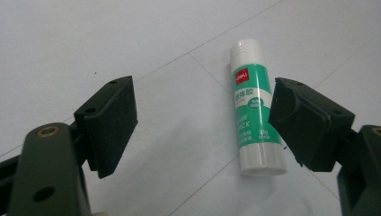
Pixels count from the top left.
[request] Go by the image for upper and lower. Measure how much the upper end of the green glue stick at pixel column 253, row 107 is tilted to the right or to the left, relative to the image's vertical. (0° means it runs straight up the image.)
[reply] 7 degrees to the left
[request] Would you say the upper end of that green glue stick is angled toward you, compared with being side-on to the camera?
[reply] no
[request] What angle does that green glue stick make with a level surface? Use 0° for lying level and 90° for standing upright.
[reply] 1 degree
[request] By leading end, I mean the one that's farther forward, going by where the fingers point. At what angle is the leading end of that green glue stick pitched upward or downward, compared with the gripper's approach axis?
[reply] 44 degrees upward
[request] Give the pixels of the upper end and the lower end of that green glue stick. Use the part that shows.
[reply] column 245, row 39 and column 262, row 176
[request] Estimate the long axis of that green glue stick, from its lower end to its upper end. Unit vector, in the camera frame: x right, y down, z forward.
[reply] (0.04, -0.88, 0.48)
